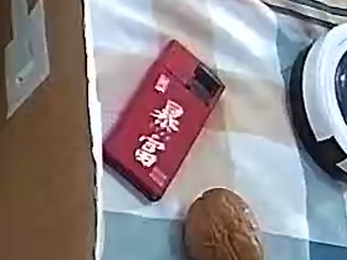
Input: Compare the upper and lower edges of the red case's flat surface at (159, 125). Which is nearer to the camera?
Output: lower
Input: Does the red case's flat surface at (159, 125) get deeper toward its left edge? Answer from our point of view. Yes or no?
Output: no
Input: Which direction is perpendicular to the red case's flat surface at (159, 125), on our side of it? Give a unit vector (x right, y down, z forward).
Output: [0.43, -0.28, -0.86]
